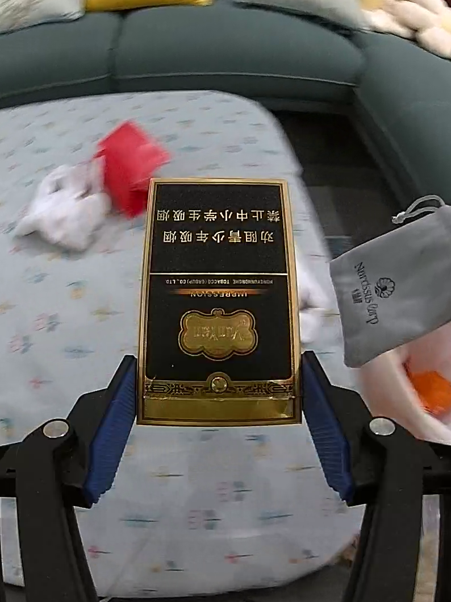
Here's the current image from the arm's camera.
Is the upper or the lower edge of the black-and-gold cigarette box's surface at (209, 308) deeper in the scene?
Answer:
upper
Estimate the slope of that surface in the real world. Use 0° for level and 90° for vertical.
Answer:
17°
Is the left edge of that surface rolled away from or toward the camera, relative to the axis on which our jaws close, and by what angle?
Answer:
0°
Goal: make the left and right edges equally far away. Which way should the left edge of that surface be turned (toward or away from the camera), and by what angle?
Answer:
0°
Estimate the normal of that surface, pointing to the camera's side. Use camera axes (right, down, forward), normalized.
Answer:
[0.04, -0.22, -0.98]
